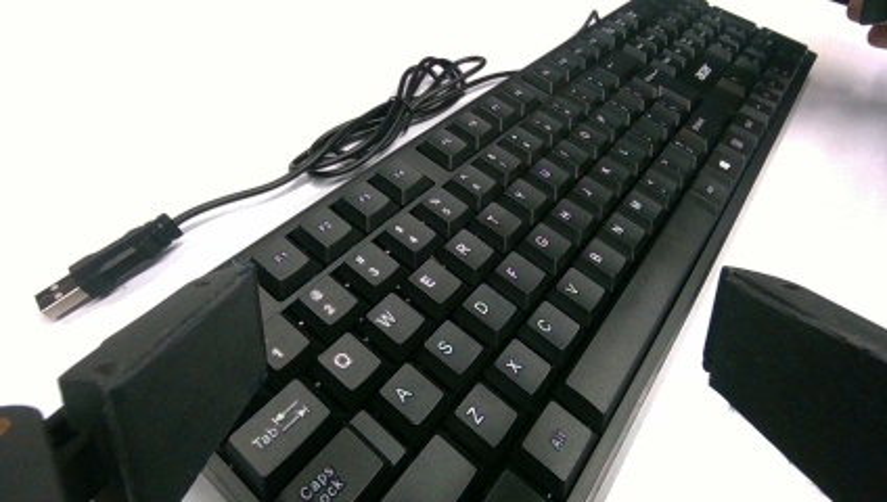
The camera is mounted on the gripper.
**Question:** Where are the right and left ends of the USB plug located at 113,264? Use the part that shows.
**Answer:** 174,223 and 43,311

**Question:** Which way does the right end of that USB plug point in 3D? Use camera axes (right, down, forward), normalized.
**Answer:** [0.61, -0.63, 0.48]

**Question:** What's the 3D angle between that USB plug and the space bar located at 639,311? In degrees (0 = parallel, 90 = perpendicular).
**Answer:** 6°

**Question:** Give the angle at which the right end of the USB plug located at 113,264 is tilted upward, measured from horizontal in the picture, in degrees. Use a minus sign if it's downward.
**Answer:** 34

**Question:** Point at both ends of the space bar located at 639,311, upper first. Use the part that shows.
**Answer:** 706,199 and 575,417

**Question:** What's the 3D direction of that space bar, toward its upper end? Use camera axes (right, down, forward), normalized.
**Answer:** [0.62, -0.55, 0.56]

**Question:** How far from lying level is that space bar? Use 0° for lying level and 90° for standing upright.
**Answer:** 0°

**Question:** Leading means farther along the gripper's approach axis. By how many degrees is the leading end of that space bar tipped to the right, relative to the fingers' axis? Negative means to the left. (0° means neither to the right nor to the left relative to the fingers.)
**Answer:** 41

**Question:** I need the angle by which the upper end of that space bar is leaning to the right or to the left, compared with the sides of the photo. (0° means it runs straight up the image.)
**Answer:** right by 31°

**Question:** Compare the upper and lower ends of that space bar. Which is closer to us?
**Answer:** lower

